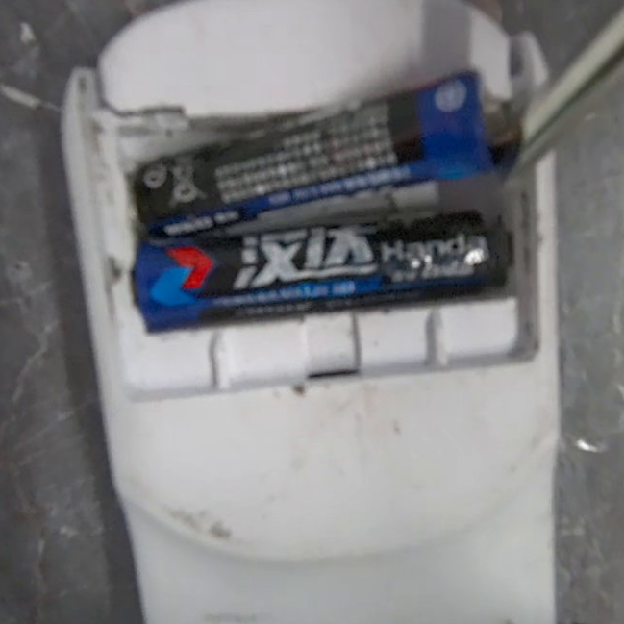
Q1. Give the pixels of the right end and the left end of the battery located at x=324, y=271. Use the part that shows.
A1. x=508, y=251 and x=134, y=292

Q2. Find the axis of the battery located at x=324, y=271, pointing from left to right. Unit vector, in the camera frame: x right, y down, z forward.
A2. (0.99, -0.11, 0.01)

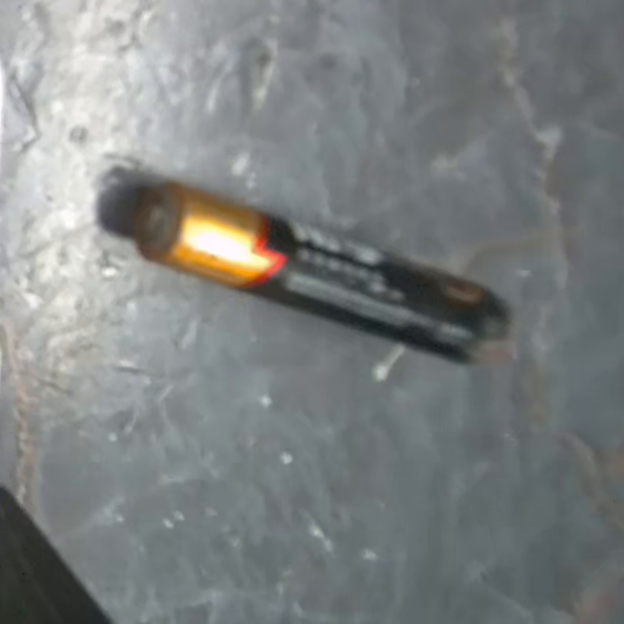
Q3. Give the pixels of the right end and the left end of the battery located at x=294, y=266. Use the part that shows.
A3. x=506, y=336 and x=133, y=213

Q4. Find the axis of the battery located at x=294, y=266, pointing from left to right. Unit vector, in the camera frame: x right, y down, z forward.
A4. (0.68, 0.22, 0.70)

